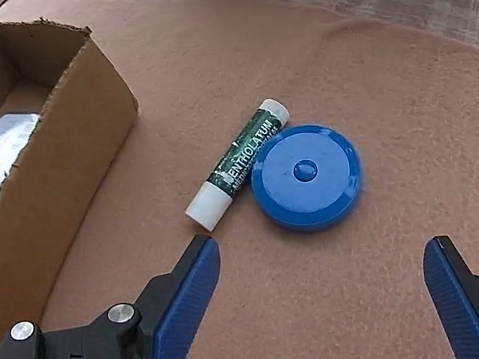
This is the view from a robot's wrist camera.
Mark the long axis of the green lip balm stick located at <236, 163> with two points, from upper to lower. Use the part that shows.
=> <277, 101> and <197, 225>
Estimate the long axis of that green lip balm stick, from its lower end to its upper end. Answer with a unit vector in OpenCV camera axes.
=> [0.53, -0.82, 0.20]
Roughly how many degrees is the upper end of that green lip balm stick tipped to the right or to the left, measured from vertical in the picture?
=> 33° to the right
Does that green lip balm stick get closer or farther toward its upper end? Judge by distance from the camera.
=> farther
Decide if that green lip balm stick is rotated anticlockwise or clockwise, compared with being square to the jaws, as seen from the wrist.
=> clockwise
